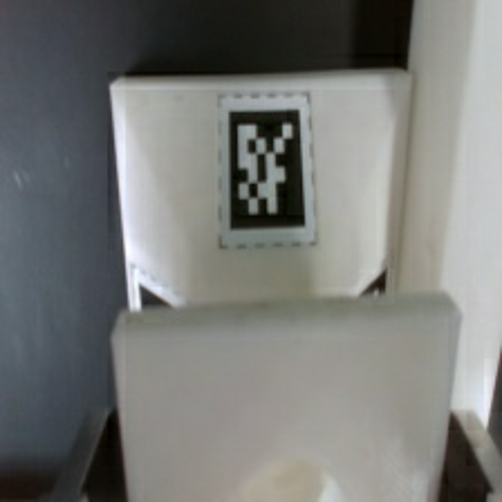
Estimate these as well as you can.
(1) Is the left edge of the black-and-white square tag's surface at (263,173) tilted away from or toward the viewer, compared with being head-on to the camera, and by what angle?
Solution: 3 degrees toward.
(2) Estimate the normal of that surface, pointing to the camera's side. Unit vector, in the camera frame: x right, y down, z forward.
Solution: x=0.02, y=0.02, z=-1.00
